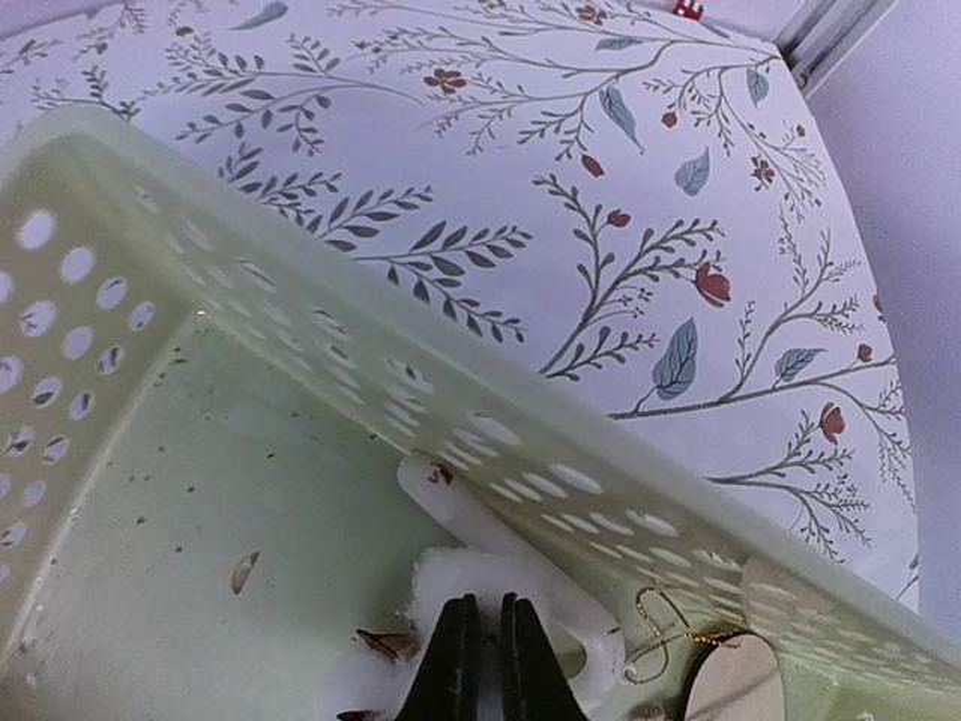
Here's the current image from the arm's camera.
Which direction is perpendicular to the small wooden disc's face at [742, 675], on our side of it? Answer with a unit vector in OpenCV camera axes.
(0.12, -0.24, -0.96)
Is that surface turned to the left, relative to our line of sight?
no
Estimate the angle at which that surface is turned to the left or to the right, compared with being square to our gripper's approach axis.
10 degrees right
